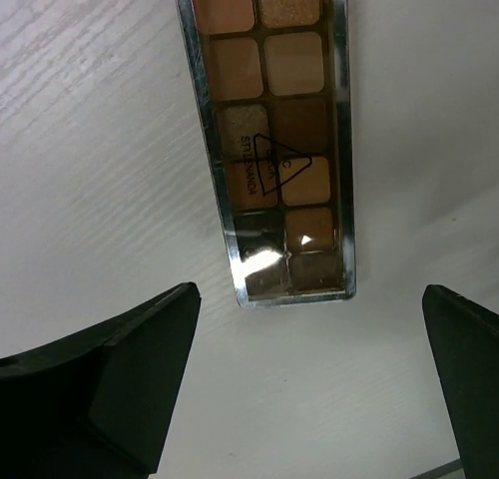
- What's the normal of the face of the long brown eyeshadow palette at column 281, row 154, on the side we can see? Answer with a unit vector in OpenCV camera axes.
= x=-0.09, y=0.48, z=-0.87
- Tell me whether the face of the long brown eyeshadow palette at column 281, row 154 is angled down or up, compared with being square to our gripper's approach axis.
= up
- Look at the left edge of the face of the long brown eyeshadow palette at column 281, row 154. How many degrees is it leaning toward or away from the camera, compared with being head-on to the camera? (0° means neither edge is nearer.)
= 1 deg away
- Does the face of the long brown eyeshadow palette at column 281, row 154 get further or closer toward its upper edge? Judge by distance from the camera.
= closer
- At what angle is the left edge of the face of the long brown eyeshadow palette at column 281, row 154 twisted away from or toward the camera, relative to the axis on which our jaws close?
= 3 deg toward
